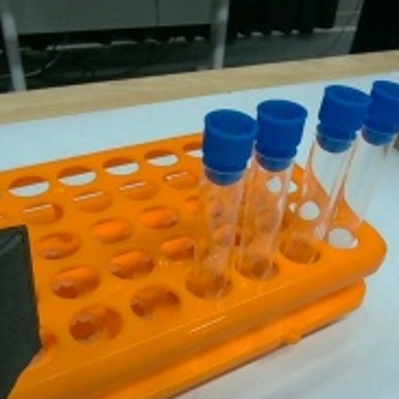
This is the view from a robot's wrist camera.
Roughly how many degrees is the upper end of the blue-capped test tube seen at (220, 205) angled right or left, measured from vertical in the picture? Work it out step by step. Ends: upper (233, 110); lower (207, 298)
Result: 8° right.
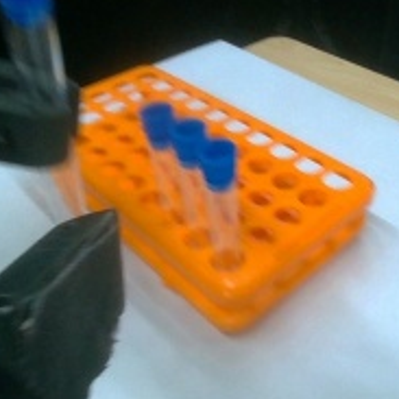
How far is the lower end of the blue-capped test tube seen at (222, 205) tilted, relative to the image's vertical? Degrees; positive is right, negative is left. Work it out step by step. Ends: lower (228, 269); upper (216, 140)
Result: 6
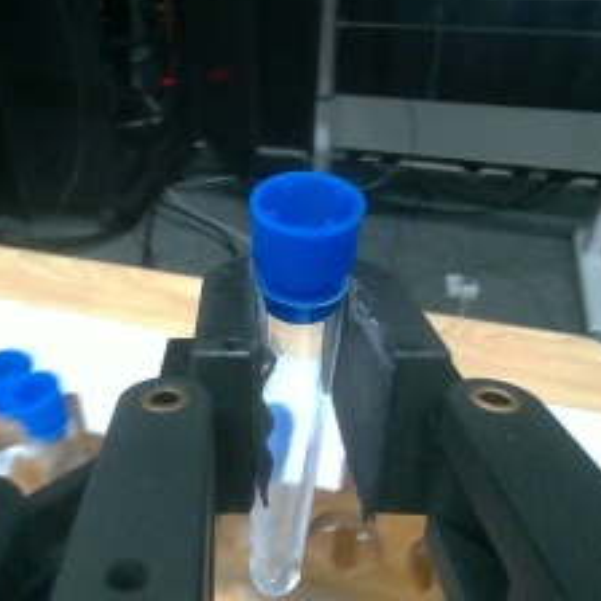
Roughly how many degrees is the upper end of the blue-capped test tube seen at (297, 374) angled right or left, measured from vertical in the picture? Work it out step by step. Ends: upper (312, 172); lower (281, 596)
Result: 4° right.
